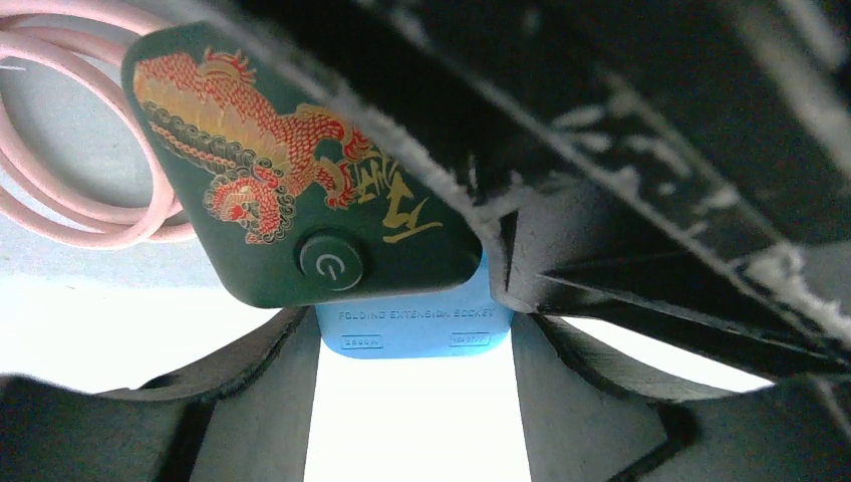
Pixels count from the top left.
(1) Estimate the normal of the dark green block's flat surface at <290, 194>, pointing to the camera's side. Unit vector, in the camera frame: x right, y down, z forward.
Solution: (-0.01, 0.53, -0.85)
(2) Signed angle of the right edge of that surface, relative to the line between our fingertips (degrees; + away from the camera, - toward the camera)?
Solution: -1
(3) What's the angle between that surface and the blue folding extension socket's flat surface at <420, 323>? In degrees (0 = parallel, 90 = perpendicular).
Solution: 6 deg
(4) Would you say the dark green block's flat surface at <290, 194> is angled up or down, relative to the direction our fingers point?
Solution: up
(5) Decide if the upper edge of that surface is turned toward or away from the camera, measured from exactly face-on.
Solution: toward
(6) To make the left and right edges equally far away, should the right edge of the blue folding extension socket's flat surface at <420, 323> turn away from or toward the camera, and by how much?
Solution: turn it 4 deg toward the camera
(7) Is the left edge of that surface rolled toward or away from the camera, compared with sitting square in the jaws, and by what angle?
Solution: 4 deg toward
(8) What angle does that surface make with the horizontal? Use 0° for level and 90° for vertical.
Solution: 7 deg
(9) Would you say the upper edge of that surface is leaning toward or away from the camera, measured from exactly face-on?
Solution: toward
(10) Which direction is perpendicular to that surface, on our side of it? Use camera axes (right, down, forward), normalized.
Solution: (0.06, 0.58, -0.81)
